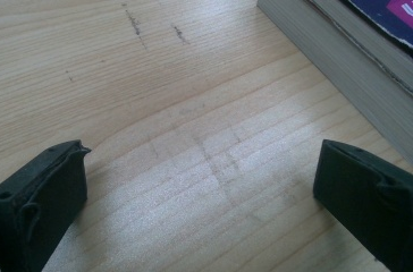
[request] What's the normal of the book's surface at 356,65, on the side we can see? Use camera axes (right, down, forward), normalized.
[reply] (-0.87, 0.39, -0.30)
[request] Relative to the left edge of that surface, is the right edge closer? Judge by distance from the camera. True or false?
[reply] true
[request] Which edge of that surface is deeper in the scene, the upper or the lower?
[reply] lower
